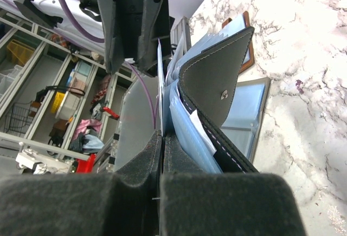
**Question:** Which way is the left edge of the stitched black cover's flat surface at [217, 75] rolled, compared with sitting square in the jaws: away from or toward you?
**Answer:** toward me

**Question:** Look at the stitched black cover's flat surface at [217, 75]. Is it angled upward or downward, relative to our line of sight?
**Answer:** downward

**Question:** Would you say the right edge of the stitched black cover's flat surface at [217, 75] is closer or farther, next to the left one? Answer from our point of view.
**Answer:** farther

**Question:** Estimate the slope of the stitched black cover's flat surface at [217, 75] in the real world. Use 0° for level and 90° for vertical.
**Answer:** 60°

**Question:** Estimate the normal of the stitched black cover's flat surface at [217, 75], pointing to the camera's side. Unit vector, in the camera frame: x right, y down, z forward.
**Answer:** [0.70, 0.48, -0.53]

